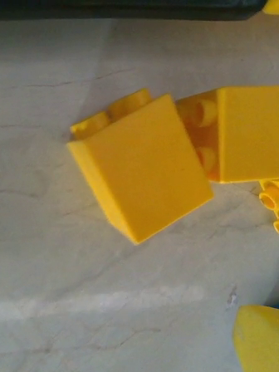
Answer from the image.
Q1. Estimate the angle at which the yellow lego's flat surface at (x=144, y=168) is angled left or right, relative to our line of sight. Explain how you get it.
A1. Normal (right, down, forward): (0.35, 0.12, -0.93)
Result: Right by 21°.

